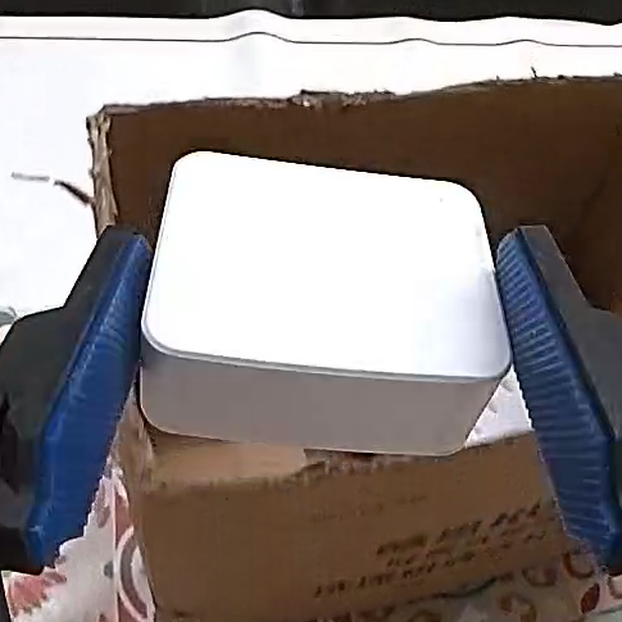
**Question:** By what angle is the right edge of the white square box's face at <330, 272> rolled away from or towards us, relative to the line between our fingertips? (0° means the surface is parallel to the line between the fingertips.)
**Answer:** Away by 10°

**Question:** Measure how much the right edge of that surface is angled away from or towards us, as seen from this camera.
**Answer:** Away by 13°

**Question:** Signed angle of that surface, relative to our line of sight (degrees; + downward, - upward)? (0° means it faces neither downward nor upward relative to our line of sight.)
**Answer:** -33

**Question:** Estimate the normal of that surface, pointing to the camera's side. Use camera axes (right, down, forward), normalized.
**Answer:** [0.17, -0.49, -0.85]

